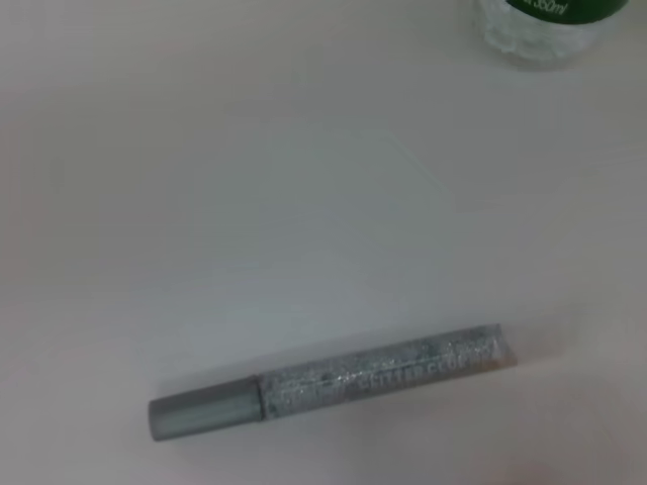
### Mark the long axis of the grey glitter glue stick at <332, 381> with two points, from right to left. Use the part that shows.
<510, 341> and <149, 425>

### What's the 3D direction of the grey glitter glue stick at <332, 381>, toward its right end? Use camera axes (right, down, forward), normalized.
x=0.97, y=-0.19, z=0.16

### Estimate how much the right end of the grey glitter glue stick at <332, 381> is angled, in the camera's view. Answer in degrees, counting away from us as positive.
8

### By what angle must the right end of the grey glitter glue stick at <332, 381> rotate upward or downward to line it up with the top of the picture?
Turn it 13 deg down

